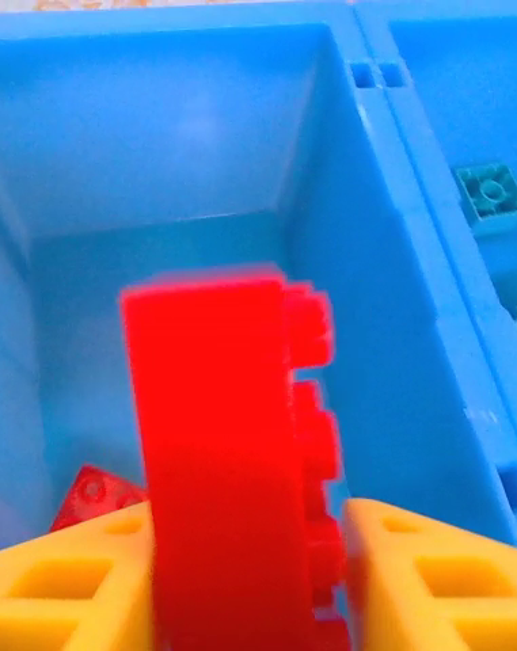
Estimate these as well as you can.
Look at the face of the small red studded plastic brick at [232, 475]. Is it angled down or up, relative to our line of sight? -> Down.
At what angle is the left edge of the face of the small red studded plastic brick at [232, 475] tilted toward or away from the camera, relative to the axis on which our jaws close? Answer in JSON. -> {"direction": "toward", "degrees": 4}
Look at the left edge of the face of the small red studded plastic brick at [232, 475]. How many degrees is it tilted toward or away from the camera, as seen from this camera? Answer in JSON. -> {"direction": "toward", "degrees": 1}
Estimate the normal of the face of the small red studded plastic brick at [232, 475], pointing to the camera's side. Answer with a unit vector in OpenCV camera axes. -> (0.06, 0.16, -0.99)
